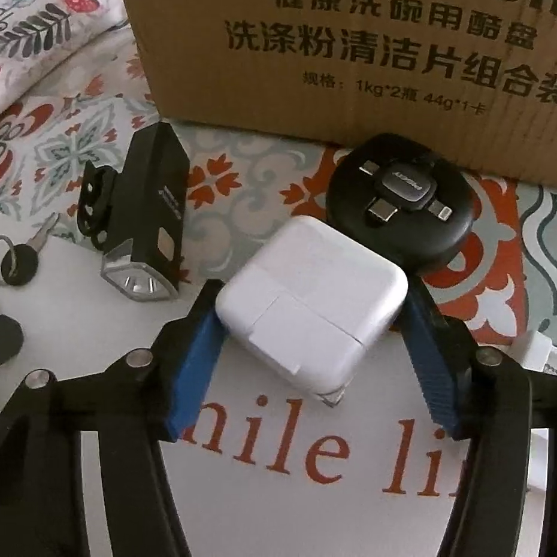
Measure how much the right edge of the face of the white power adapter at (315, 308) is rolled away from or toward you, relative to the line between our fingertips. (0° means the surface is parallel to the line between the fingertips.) Toward by 3°
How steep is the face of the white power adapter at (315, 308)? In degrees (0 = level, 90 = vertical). 1°
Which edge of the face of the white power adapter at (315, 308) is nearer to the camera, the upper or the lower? Lower
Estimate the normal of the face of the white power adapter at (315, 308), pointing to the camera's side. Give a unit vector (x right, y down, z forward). x=-0.12, y=-0.41, z=-0.90
